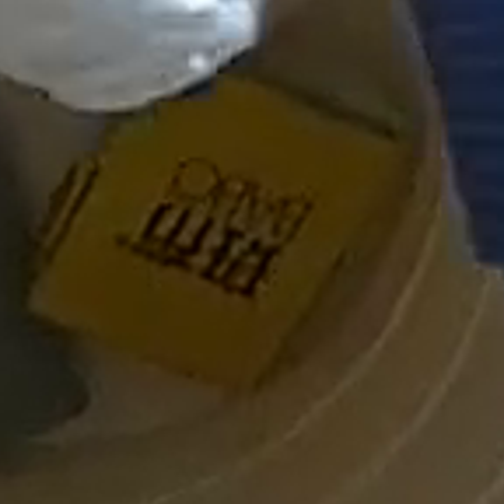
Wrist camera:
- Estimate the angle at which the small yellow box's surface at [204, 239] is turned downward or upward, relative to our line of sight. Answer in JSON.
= {"direction": "down", "degrees": 14}
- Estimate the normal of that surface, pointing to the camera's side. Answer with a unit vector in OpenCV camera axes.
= [0.08, 0.24, -0.97]
